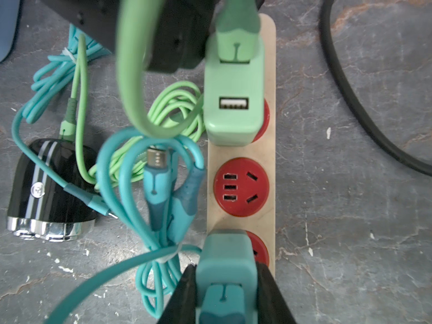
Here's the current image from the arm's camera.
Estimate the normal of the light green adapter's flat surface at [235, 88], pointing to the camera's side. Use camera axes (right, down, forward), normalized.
(-0.04, -0.02, -1.00)
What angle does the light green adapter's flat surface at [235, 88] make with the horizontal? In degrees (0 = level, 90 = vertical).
5 degrees.
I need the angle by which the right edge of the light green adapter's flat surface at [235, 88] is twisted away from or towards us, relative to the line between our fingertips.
1 degree away.
